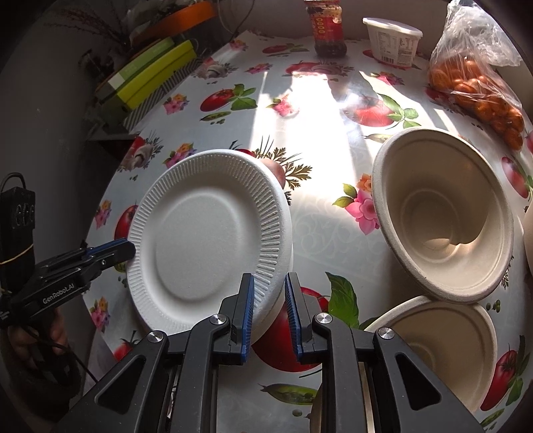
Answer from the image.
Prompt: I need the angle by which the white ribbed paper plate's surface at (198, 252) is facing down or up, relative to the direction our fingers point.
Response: Up by 34°.

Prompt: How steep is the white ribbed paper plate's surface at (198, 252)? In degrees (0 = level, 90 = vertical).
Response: 6°.

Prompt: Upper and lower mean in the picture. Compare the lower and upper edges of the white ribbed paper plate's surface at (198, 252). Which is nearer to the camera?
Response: Lower.

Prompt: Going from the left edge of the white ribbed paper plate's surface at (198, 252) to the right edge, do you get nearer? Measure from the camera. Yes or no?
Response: Yes.

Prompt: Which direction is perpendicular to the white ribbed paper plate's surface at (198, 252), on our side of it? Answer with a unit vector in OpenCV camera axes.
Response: [-0.33, -0.35, -0.88]

